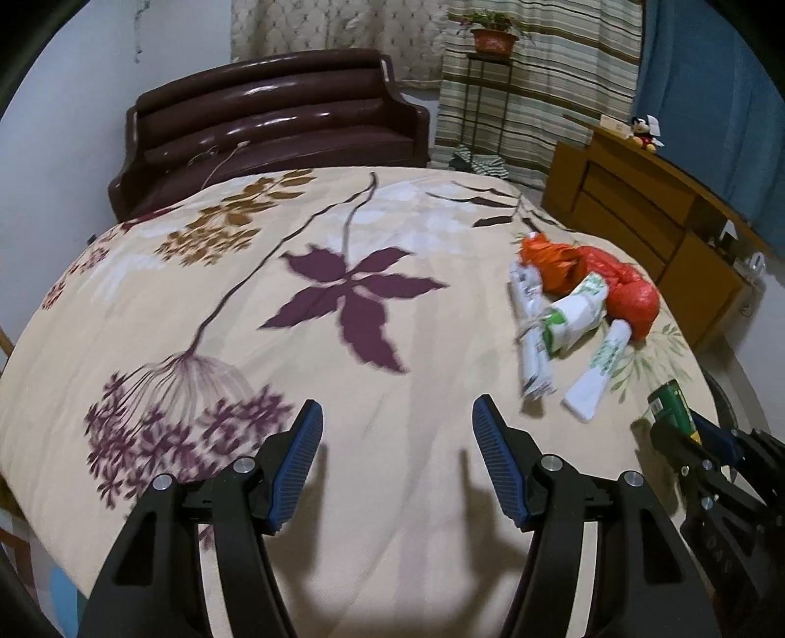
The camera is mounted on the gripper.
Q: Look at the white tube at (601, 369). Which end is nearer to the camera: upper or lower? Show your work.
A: Ends: upper (625, 321); lower (573, 415)
Axis, lower to upper (right, down, forward): (0.75, -0.56, 0.35)
Result: the lower end
